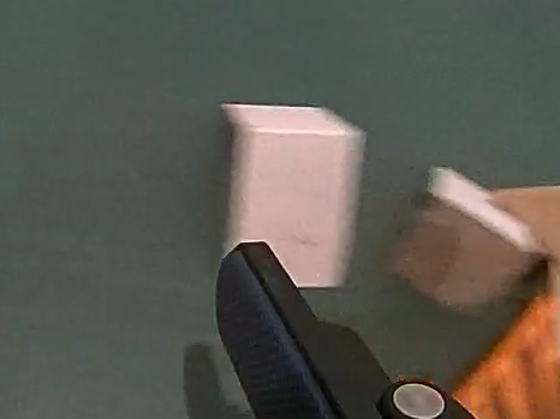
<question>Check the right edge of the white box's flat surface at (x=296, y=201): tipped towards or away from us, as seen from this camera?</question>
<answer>away</answer>
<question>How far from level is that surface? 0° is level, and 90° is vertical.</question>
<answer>47°</answer>
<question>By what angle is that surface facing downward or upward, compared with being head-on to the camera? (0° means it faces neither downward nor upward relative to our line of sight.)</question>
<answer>down by 16°</answer>
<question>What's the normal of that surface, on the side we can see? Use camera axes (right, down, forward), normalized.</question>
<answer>(0.18, 0.28, -0.94)</answer>
